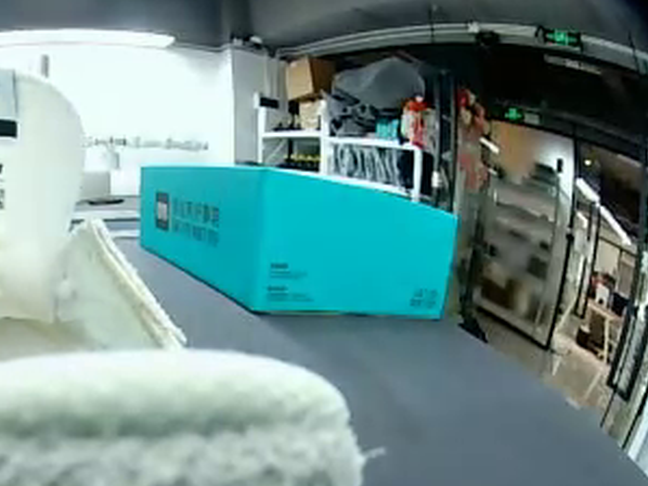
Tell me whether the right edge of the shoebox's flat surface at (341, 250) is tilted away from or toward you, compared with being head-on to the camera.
Away from me.
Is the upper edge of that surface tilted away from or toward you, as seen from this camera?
Toward me.
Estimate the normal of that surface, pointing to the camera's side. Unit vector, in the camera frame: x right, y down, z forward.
[0.61, 0.19, -0.77]
